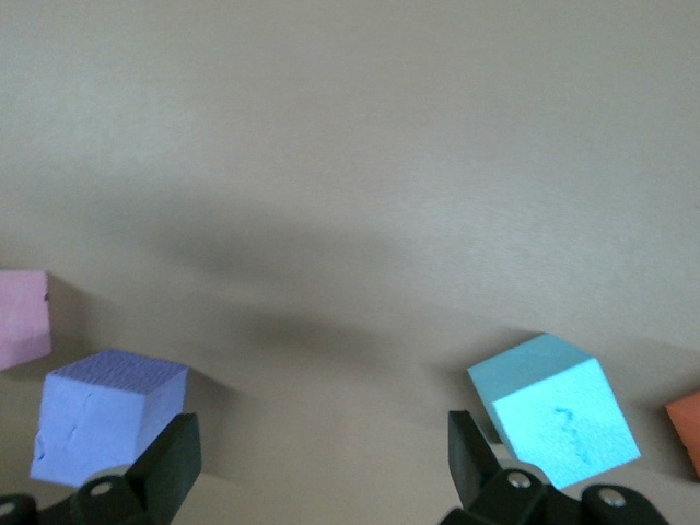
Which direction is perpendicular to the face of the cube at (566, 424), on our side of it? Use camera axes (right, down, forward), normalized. [-0.07, 0.05, -1.00]
